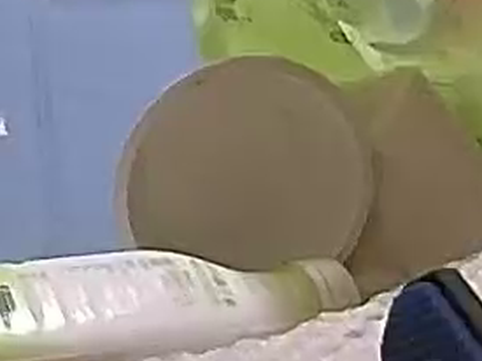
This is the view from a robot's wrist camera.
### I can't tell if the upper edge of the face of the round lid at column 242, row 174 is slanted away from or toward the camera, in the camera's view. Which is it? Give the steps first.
Normal (right, down, forward): (0.30, 0.16, -0.94)
Result: toward

